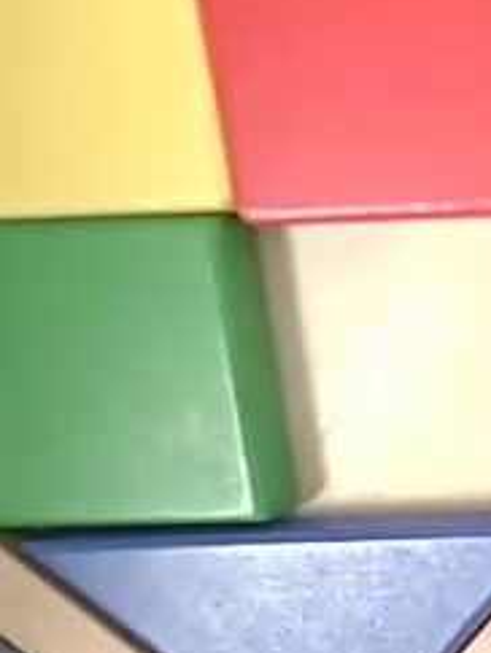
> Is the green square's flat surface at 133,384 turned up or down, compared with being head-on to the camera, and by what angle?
8° down
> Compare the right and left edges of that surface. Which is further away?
left
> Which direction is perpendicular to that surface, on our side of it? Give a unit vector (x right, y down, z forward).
[-0.45, 0.07, -0.89]
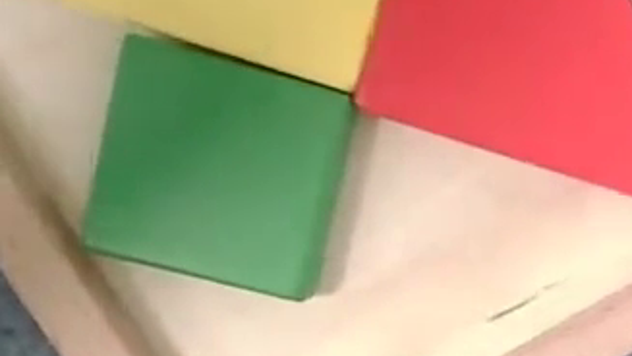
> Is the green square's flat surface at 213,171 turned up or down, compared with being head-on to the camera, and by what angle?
0°
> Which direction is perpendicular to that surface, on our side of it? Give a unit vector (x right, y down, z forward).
[-0.20, -0.01, -0.98]
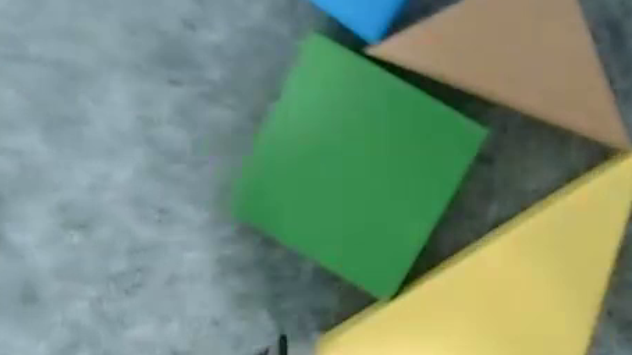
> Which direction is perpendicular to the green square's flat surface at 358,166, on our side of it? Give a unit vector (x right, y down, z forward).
[-0.18, 0.09, -0.98]
